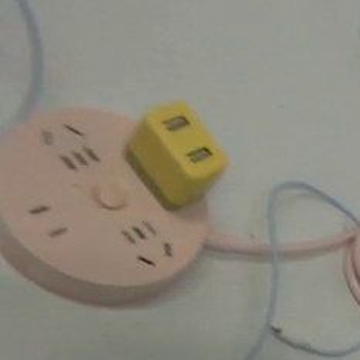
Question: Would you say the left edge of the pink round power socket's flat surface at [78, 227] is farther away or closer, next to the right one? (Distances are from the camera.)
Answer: Closer

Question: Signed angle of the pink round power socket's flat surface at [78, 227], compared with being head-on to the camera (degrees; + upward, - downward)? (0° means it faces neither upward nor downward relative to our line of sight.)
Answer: 23

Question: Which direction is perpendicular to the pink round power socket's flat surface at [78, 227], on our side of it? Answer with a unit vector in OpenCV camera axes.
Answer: (0.32, -0.44, -0.84)

